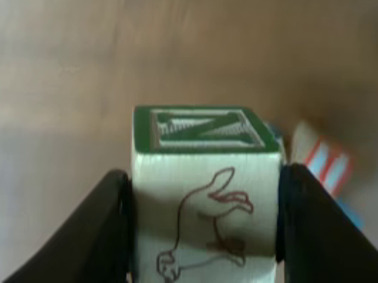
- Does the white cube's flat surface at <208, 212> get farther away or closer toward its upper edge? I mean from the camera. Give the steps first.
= Normal (right, down, forward): (0.05, 0.42, -0.91)
Result: closer
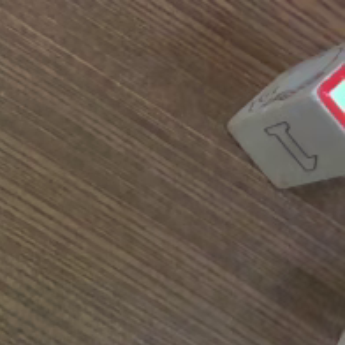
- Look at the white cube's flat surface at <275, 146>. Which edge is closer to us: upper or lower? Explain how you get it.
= Normal (right, down, forward): (-0.62, 0.64, -0.46)
Result: upper
